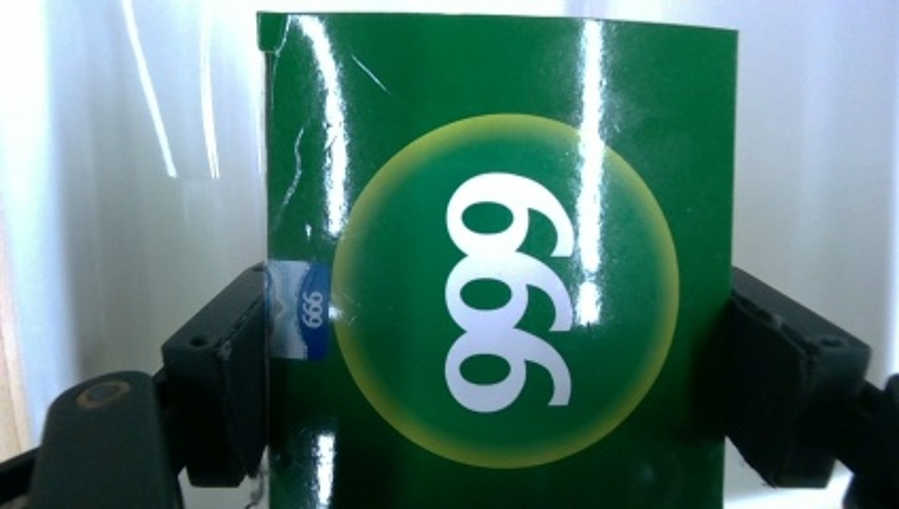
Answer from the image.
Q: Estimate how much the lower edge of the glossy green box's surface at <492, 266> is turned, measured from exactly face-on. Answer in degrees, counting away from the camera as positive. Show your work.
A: Normal (right, down, forward): x=0.04, y=0.07, z=-1.00
Result: 6
